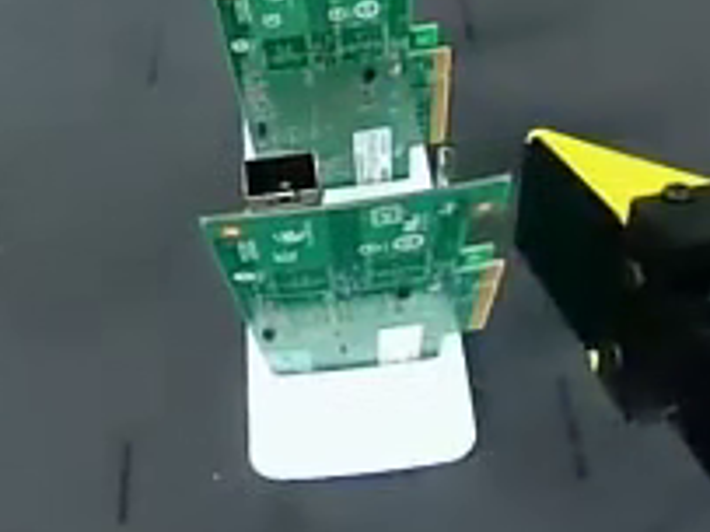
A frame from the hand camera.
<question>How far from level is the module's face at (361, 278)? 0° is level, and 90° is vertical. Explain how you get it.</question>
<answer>Normal (right, down, forward): x=0.11, y=0.91, z=-0.41
Up: x=-0.06, y=-0.41, z=-0.91
Result: 90 degrees</answer>
